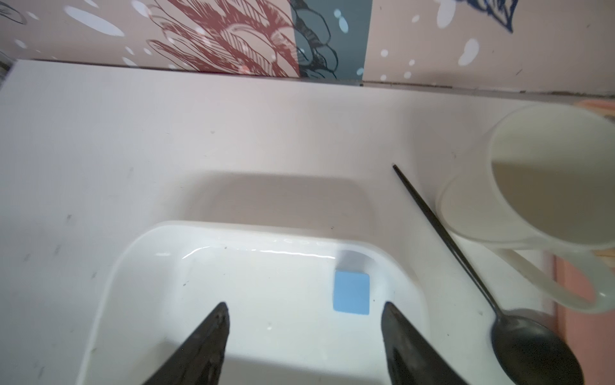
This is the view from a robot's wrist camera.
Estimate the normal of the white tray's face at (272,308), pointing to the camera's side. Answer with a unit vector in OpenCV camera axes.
(-0.10, -0.25, -0.96)
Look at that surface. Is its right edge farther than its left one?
nope
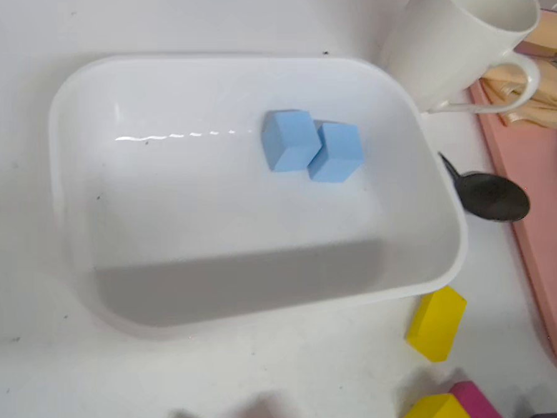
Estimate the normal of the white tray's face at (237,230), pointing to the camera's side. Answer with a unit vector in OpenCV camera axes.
(0.38, -0.43, -0.82)
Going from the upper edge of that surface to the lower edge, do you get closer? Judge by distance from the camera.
yep
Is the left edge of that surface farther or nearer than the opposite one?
nearer
